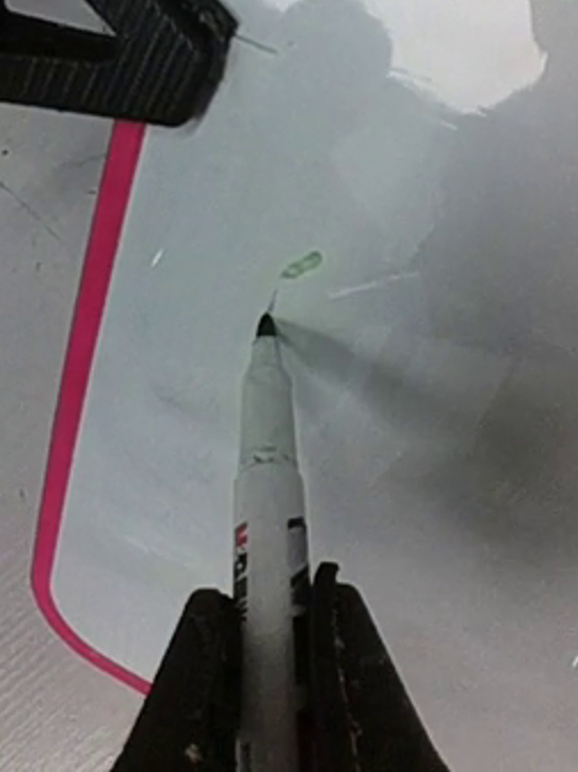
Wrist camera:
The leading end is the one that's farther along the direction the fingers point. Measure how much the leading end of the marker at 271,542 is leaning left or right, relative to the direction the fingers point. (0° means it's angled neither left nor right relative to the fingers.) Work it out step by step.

Ends: upper 263,314; lower 278,771
Axis, lower to upper (right, down, forward): x=-0.04, y=-0.65, z=0.76
Fingers: x=-0.03, y=-0.62, z=0.79
Result: Left by 1°

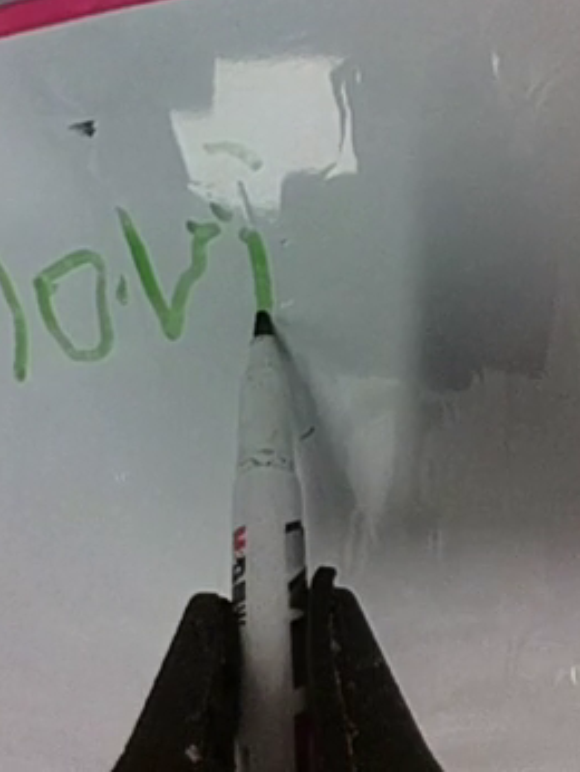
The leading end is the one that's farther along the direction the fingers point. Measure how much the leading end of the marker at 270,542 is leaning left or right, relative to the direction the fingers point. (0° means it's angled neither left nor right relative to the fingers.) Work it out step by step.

Ends: upper 265,313; lower 275,771
Axis, lower to upper (right, down, forward): x=-0.04, y=-0.54, z=0.84
Fingers: x=-0.03, y=-0.61, z=0.79
Result: 0°

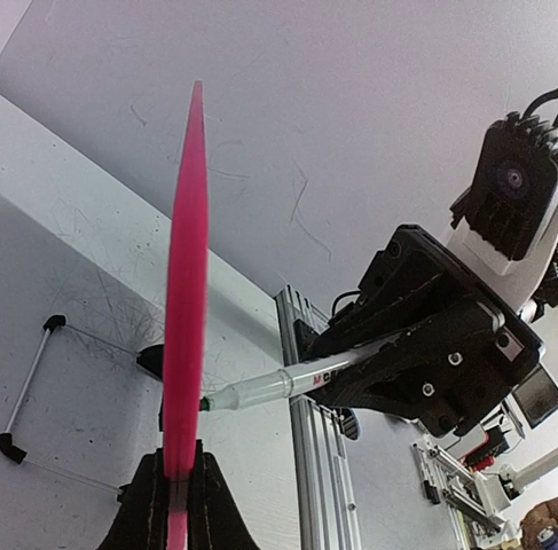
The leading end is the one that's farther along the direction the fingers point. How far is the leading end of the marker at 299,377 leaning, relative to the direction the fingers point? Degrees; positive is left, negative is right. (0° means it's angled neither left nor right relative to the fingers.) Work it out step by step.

Ends: right 397,339; left 200,408
Axis, left to right (right, down, forward): x=0.78, y=-0.12, z=0.61
Fingers: x=-0.22, y=-0.45, z=0.87
Result: -65

